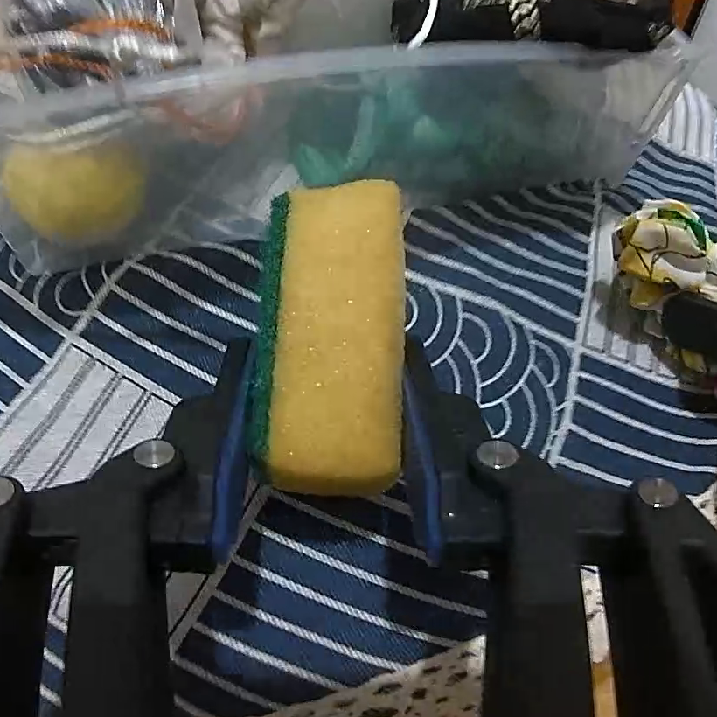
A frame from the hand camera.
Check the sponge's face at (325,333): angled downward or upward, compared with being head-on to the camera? Up
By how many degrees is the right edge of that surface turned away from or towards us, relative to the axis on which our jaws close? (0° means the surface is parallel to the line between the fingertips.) 4 deg towards
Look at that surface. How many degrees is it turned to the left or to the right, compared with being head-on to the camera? 3 deg left
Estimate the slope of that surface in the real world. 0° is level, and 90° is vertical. 12 deg
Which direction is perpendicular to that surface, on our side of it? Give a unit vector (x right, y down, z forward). [0.00, -0.30, -0.95]
